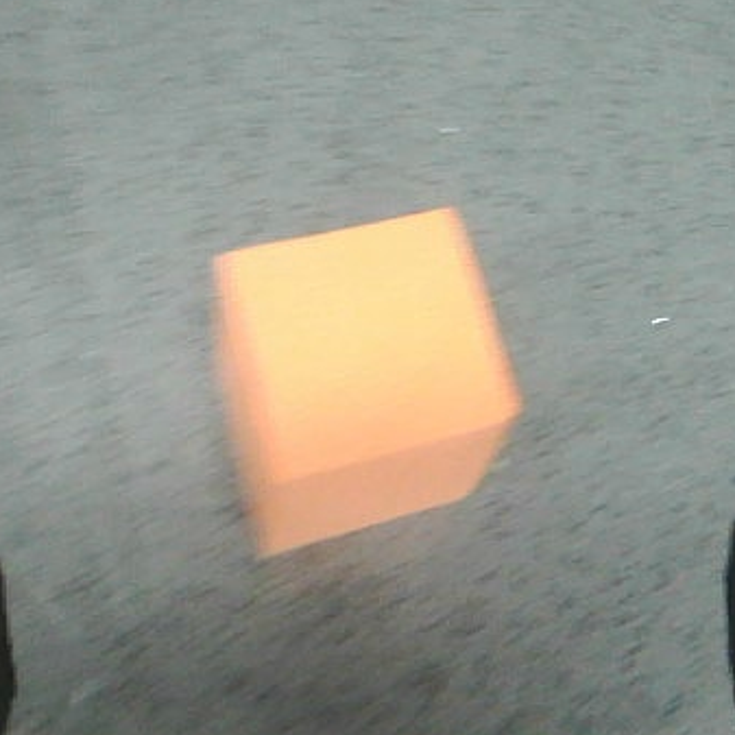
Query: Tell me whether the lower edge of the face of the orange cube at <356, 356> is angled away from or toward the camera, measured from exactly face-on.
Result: Toward.
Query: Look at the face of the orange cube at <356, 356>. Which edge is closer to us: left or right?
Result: Left.
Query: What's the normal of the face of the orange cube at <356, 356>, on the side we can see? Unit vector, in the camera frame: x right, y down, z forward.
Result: x=0.15, y=-0.38, z=-0.91
